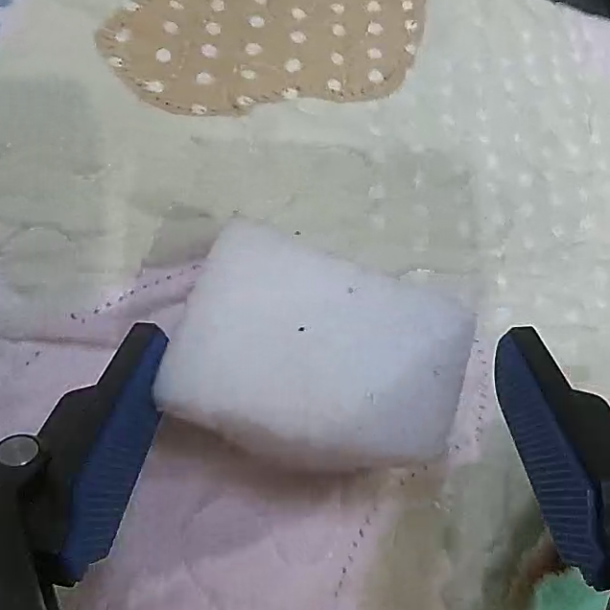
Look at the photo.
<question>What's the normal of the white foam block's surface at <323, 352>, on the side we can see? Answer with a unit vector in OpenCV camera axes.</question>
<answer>x=0.22, y=-0.30, z=-0.93</answer>
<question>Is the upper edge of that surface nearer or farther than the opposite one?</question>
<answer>Farther.</answer>
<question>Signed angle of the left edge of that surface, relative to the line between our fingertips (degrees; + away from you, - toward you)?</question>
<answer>-15</answer>
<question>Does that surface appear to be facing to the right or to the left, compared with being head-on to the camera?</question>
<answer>To the right.</answer>
